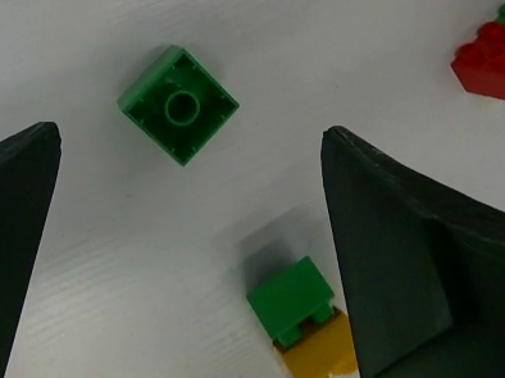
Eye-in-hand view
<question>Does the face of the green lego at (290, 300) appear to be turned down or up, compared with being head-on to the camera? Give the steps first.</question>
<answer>Normal (right, down, forward): (-0.03, -0.36, -0.93)
Result: up</answer>
